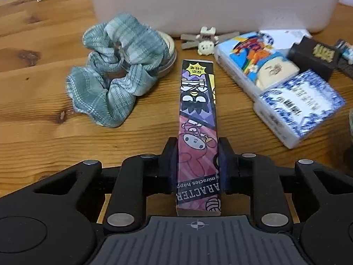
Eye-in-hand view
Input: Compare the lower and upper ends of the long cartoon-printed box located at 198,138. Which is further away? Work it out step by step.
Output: Ends: upper 198,59; lower 198,215
Axis, lower to upper (right, down, forward): (0.06, -0.80, 0.60)
Result: Upper.
